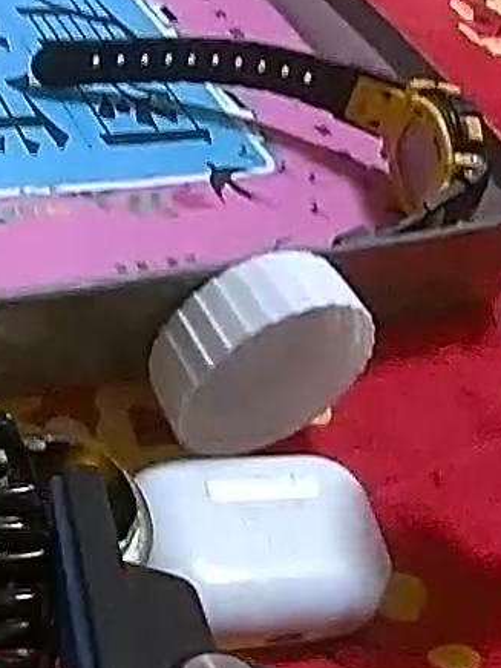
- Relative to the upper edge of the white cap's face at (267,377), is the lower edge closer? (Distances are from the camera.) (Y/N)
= N
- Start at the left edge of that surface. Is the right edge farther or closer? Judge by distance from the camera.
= Farther.
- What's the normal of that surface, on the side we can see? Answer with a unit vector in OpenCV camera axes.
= x=0.49, y=0.68, z=-0.54
